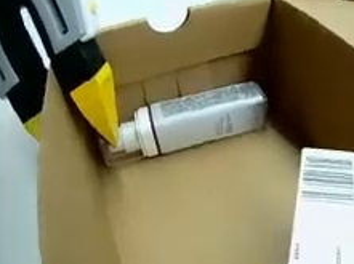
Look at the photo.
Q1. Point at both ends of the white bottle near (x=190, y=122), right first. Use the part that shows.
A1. (x=266, y=100) and (x=114, y=144)

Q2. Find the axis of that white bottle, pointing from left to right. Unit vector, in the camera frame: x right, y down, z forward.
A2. [0.96, -0.27, 0.01]

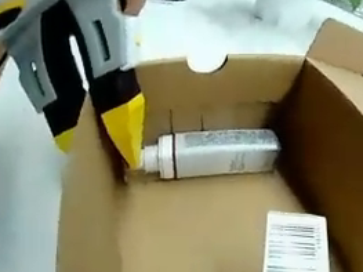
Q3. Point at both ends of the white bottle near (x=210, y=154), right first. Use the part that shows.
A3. (x=279, y=150) and (x=140, y=160)

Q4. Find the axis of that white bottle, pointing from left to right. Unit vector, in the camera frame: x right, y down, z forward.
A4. [1.00, -0.06, 0.00]

